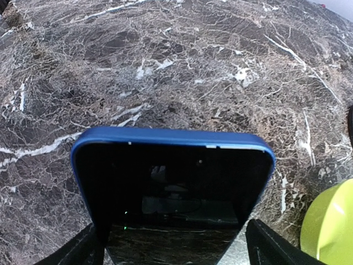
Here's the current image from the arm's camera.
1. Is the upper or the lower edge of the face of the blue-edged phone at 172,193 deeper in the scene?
the lower edge
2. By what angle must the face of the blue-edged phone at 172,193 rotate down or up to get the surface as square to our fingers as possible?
turn it up by 5 degrees
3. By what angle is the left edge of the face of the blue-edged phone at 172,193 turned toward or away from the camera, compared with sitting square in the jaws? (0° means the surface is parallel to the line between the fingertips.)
away from the camera by 1 degree
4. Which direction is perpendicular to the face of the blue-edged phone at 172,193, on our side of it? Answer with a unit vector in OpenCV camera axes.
[0.01, 0.48, -0.88]
